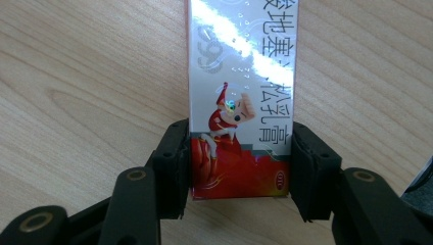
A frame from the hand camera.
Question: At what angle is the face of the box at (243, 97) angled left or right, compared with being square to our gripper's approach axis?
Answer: 0 degrees

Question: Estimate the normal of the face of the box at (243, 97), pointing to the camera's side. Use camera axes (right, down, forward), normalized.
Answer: x=0.00, y=0.16, z=-0.99

